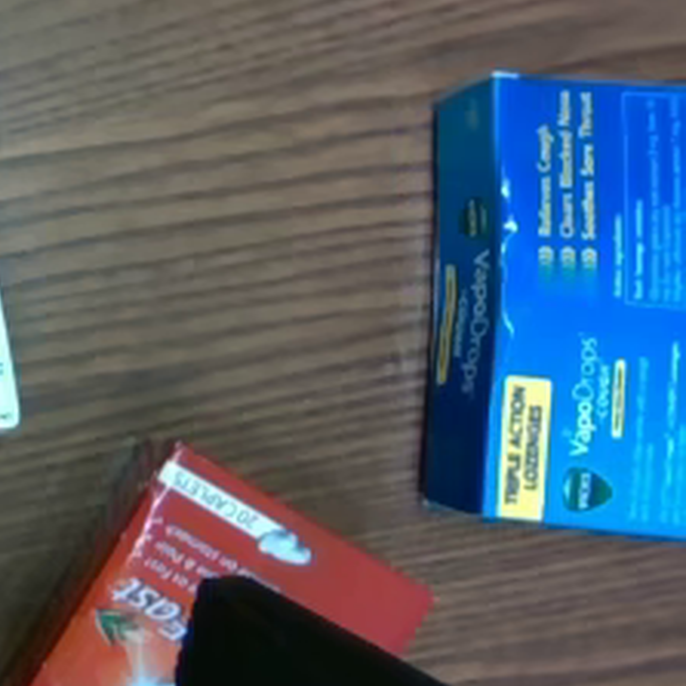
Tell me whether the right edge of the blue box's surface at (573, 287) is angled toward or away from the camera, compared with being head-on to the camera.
away

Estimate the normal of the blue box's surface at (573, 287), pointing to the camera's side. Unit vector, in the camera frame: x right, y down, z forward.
(0.40, -0.06, -0.91)

